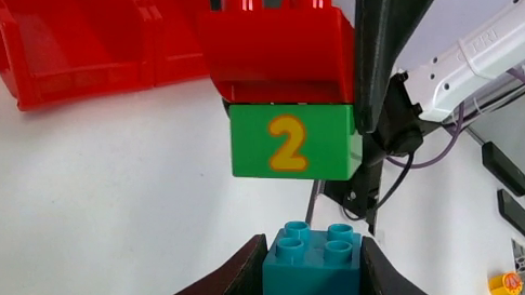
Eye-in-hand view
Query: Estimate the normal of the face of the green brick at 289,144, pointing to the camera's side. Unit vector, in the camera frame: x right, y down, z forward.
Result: (-0.26, 0.20, -0.94)
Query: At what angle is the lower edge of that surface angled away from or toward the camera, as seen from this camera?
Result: 12° away.
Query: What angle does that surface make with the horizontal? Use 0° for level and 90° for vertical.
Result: 65°.
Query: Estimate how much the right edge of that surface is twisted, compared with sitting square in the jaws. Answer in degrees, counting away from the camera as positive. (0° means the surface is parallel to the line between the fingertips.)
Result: -6
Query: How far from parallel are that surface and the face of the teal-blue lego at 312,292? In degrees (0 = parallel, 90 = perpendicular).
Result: 4°.
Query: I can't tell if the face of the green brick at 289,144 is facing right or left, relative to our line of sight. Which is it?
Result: Left.
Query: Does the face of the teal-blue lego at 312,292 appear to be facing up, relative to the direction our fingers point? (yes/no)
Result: Yes.
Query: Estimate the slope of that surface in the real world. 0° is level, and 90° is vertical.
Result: 65°.
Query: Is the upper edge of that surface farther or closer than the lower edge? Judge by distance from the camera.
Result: Closer.
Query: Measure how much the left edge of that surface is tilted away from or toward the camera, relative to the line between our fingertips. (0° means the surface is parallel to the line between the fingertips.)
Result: 3° away.
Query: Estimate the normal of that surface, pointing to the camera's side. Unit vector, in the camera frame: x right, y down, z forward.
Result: (-0.22, 0.25, -0.94)
